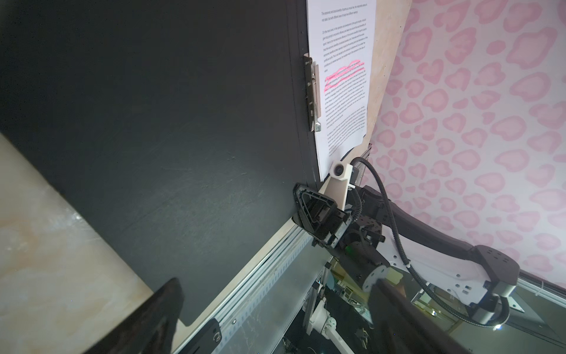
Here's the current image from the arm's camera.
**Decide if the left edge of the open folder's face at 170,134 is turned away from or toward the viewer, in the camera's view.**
toward the viewer

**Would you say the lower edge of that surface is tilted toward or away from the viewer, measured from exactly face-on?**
away from the viewer

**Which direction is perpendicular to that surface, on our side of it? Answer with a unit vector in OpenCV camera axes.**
x=0.78, y=0.37, z=-0.51

